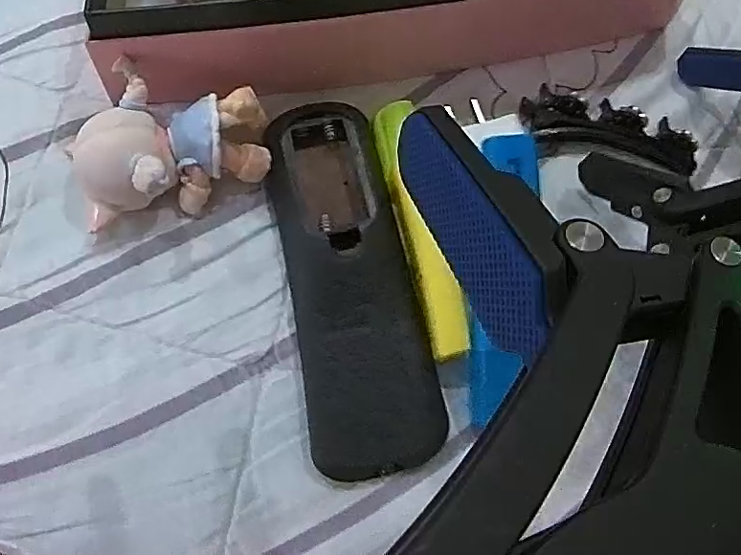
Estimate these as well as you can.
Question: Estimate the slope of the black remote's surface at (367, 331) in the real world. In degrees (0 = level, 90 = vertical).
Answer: 3 deg.

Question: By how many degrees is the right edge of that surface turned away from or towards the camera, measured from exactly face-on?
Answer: 6 deg away.

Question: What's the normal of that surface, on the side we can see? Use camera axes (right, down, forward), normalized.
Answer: [0.11, -0.22, -0.97]

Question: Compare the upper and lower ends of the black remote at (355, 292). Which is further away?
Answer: Upper.

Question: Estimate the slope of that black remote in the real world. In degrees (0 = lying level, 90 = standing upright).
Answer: 1 deg.

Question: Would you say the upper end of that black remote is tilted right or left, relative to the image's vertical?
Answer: Left.

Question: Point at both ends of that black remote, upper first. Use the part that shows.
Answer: (307, 104) and (392, 475)

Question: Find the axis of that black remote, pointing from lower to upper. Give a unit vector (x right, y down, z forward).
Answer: [-0.26, -0.94, 0.21]

